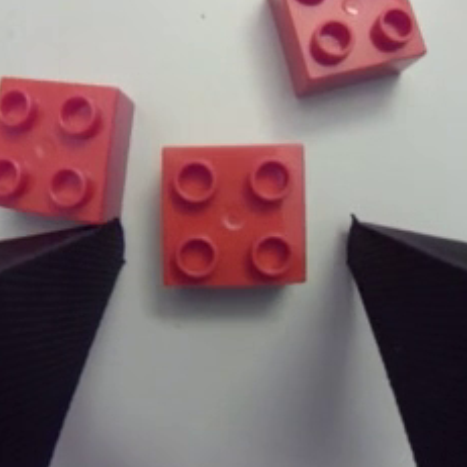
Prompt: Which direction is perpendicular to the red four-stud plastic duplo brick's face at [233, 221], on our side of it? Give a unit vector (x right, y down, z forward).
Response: x=-0.01, y=0.09, z=-1.00

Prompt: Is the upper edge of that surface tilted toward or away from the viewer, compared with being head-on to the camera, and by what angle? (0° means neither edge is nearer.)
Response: 4 degrees toward the viewer

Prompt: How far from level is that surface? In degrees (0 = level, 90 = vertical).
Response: 1 degree

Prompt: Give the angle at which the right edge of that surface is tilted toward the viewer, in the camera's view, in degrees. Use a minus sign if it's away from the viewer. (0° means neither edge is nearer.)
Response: 1

